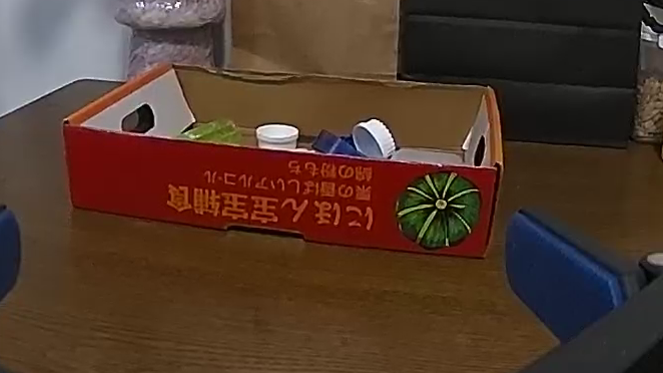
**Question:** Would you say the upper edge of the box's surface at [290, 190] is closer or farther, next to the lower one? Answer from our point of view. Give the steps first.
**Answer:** Normal (right, down, forward): (-0.17, 0.41, -0.90)
Result: closer

